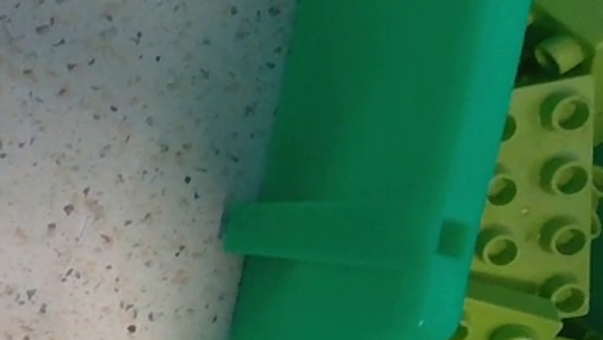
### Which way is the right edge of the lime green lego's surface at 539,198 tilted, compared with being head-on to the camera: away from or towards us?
away from us

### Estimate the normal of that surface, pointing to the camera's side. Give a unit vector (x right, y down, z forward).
x=0.31, y=0.07, z=-0.95

